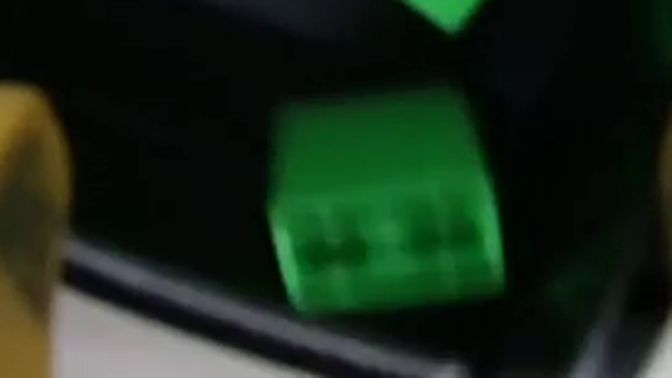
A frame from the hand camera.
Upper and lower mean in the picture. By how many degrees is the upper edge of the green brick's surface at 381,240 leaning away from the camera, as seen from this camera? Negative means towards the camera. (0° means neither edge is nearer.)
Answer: -24
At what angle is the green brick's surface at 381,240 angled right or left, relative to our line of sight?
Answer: Left by 3°.
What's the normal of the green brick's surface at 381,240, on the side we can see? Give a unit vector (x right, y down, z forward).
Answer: [-0.09, 0.36, -0.93]
